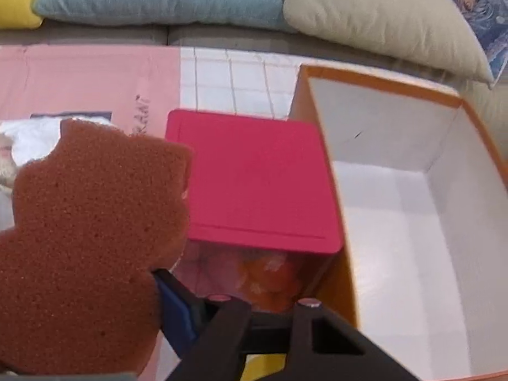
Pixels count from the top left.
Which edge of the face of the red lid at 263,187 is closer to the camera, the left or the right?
Left.
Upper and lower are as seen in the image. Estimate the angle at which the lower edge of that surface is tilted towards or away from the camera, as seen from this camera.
42 degrees towards.
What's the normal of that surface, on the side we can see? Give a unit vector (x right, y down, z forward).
[0.20, -0.65, -0.73]
